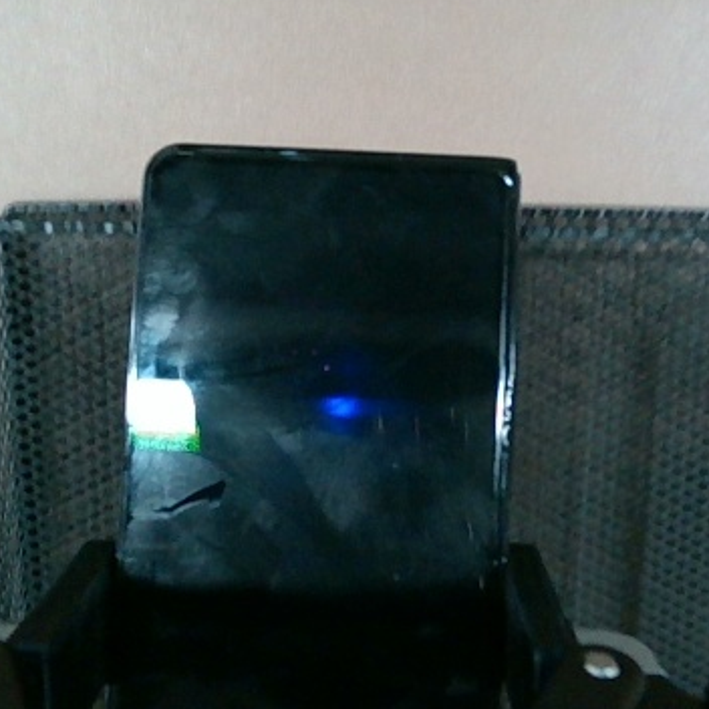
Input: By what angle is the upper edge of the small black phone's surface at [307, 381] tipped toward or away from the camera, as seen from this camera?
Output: 2° toward the camera.
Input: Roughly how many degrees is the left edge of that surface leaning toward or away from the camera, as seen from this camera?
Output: 5° away from the camera.
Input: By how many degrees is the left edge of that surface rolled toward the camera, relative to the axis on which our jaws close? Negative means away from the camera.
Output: -1
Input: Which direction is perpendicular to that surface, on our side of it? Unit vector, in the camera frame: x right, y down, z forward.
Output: (-0.02, 0.00, -1.00)
